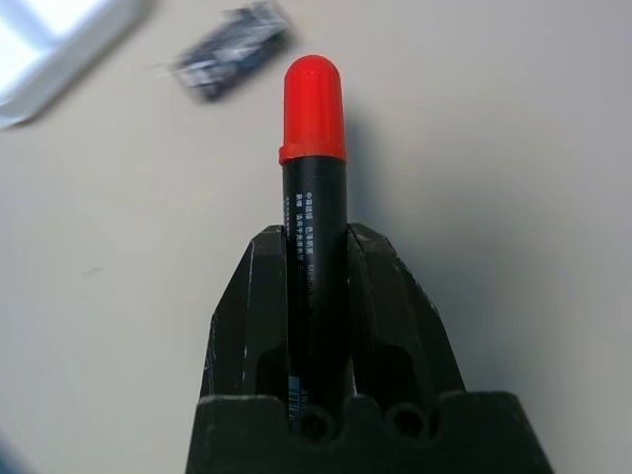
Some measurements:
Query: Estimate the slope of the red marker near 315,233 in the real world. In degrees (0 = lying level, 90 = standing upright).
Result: 2°
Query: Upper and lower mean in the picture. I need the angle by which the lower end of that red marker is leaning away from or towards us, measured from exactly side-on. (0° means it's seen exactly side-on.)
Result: 5° towards
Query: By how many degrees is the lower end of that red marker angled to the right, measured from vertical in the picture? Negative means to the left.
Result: 2
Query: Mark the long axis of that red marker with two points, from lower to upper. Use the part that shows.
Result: 321,415 and 308,56
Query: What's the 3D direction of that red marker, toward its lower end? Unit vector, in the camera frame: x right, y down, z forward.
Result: (0.03, 1.00, -0.07)
